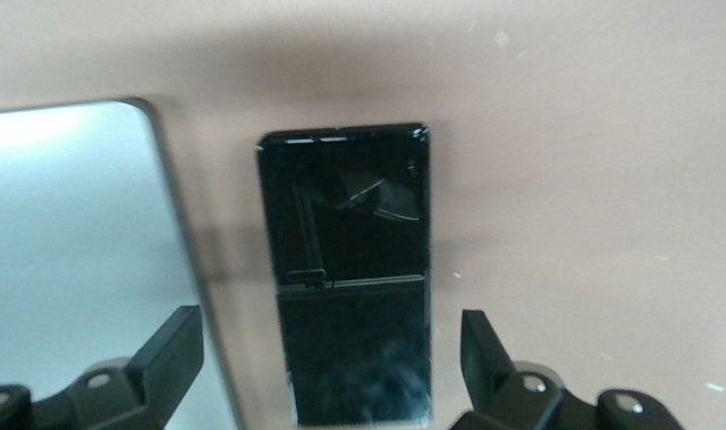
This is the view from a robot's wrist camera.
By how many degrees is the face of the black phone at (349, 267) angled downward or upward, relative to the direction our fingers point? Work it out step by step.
Normal (right, down, forward): (0.03, 0.46, -0.89)
Fingers: (0.00, -0.24, 0.97)
Result: down by 14°
